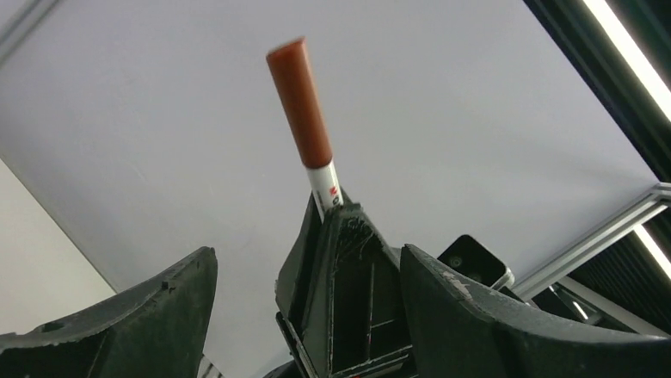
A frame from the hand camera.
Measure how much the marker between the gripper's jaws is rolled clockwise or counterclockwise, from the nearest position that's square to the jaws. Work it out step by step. Ends: upper [282, 43]; lower [334, 215]
Axis, lower to upper (right, down, forward): [-0.21, -0.73, -0.65]
Fingers: [-0.05, -0.74, 0.67]
Result: 14 deg counterclockwise
